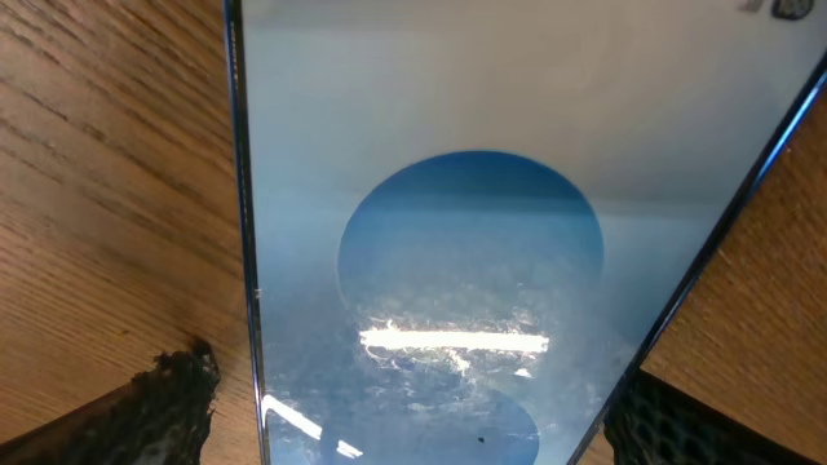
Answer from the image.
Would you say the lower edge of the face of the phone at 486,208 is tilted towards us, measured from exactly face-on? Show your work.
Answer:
Normal (right, down, forward): [-0.03, 0.48, -0.88]
Result: no
